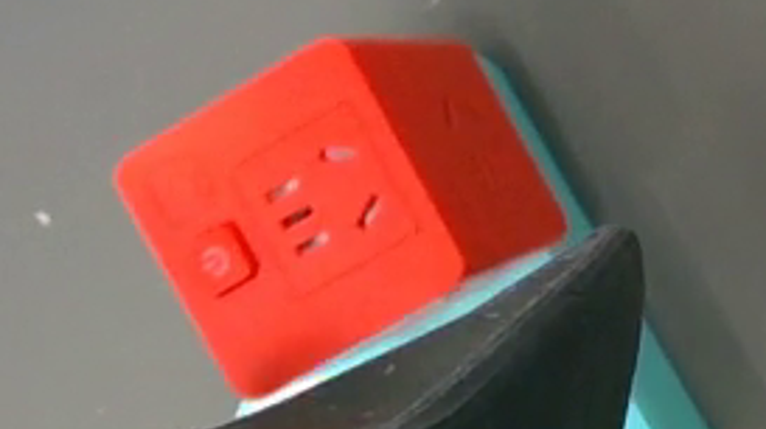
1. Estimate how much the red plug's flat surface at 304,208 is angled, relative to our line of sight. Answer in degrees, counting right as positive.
-33
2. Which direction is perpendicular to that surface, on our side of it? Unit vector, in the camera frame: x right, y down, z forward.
(-0.48, 0.14, -0.86)
